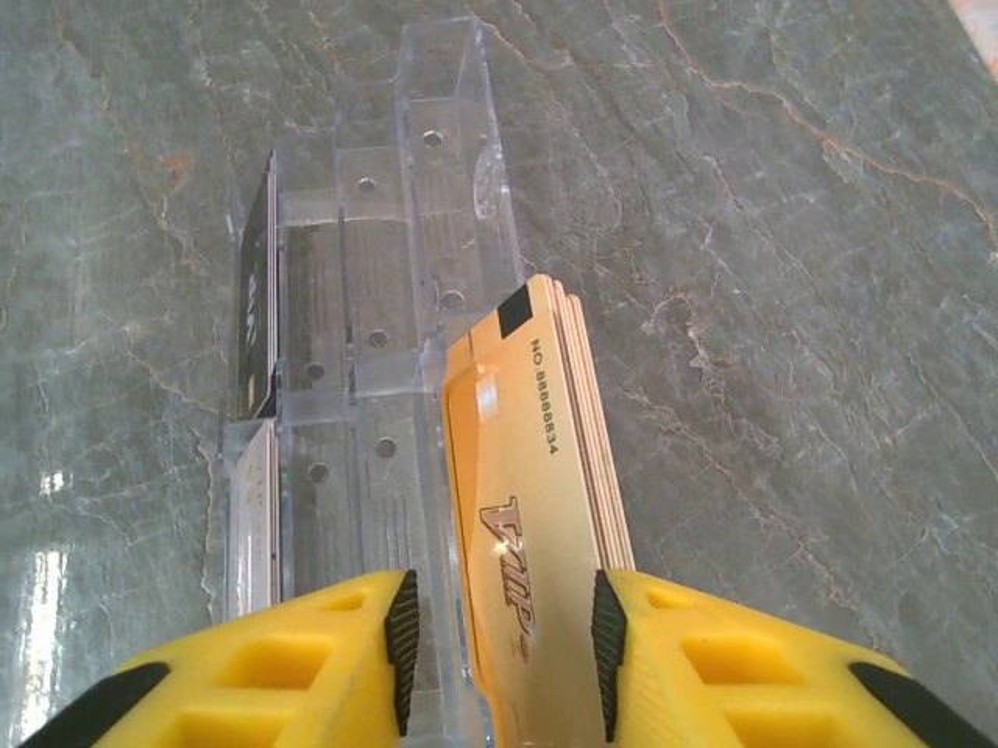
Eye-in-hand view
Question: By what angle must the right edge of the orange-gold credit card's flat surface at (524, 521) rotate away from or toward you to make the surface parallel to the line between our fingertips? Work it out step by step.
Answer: Normal (right, down, forward): [-0.80, -0.11, -0.59]
Line between the fingertips: [1.00, 0.00, -0.01]
Result: turn it away from me by 52°

